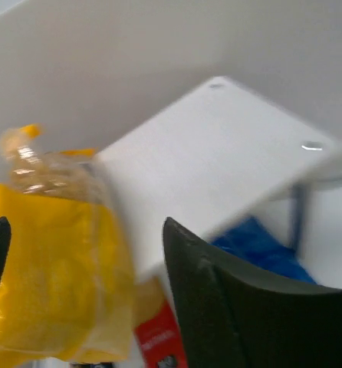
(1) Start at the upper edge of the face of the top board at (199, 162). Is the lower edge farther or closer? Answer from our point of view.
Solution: Closer.
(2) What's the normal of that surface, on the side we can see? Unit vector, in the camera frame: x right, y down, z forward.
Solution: [-0.25, -0.57, -0.78]
